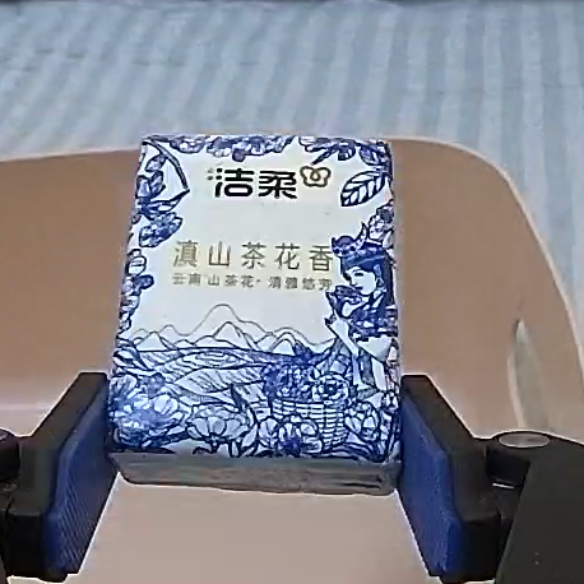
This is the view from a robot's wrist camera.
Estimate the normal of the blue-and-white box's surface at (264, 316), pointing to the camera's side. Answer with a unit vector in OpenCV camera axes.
x=-0.04, y=-0.52, z=-0.86
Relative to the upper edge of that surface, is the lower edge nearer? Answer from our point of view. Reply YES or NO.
YES
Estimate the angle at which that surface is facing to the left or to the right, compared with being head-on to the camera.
4° left
